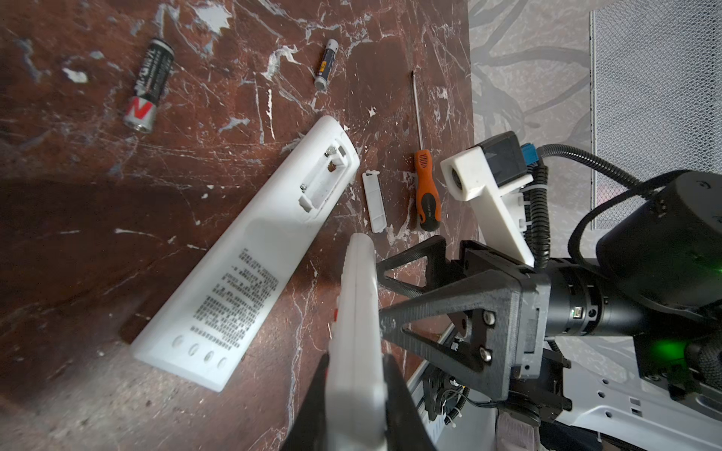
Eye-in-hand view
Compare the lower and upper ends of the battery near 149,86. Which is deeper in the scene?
upper
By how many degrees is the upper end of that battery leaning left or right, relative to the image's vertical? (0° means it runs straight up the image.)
17° right
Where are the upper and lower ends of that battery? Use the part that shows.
163,41 and 136,130
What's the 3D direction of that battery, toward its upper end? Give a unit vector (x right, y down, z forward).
(0.12, -0.97, 0.19)
